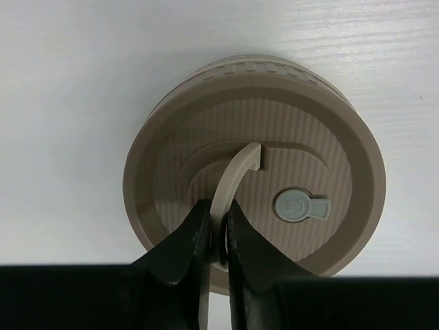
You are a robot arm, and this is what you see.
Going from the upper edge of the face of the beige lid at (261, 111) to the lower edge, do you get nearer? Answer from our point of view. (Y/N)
N

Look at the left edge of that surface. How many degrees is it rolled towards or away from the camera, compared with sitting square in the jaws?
5° away from the camera

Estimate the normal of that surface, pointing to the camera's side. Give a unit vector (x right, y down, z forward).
x=-0.10, y=0.37, z=-0.93

